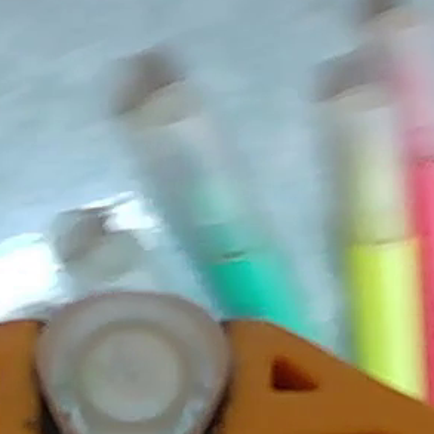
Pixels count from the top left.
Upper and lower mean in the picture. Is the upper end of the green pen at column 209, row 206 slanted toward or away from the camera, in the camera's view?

toward the camera

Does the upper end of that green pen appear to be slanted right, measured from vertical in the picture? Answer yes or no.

no

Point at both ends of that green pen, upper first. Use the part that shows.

column 129, row 61 and column 289, row 348

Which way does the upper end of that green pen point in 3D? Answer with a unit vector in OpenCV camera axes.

(-0.44, -0.80, -0.40)

